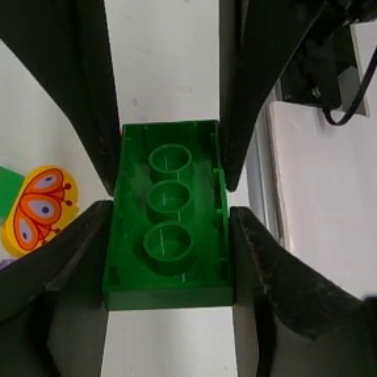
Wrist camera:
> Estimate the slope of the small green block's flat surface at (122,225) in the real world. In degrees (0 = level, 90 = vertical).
40°
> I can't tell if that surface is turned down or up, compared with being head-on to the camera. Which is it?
Up
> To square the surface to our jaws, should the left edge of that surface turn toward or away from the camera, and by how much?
Turn it 2° toward the camera
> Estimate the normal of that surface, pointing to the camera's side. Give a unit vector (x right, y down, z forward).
x=-0.04, y=-0.68, z=-0.73
